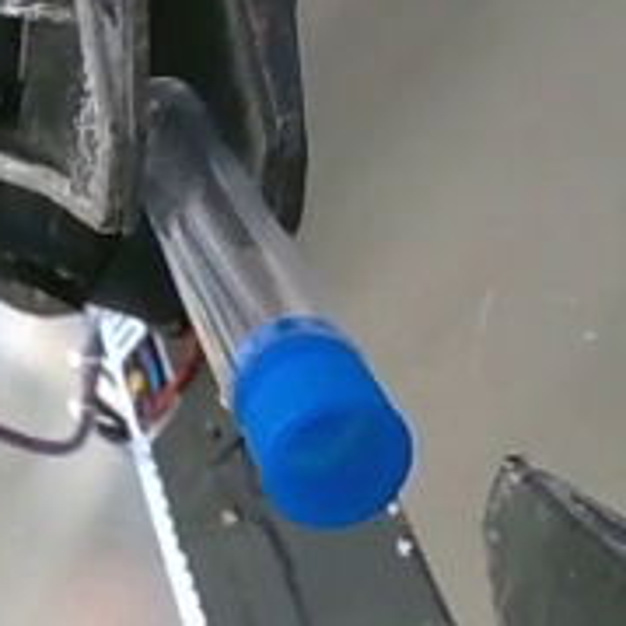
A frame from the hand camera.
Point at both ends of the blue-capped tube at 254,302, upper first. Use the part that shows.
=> 146,87 and 364,520
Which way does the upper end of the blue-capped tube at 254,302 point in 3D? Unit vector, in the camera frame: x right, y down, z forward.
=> (-0.25, -0.44, 0.86)
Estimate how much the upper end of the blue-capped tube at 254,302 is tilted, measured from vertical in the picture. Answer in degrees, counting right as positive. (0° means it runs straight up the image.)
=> -27
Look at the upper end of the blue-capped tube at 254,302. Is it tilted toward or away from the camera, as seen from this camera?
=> away from the camera
